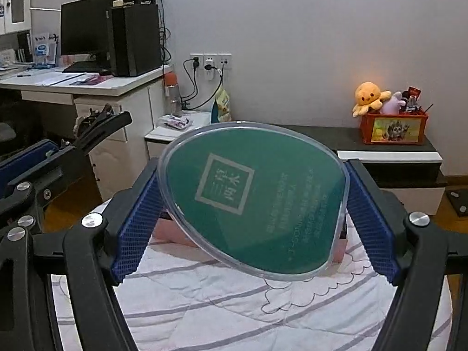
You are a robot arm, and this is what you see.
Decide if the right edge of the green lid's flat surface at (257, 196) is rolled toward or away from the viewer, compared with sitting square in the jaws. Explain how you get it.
Normal (right, down, forward): [0.13, -0.29, -0.95]
Line between the fingertips: [1.00, 0.01, -0.06]
Result: away
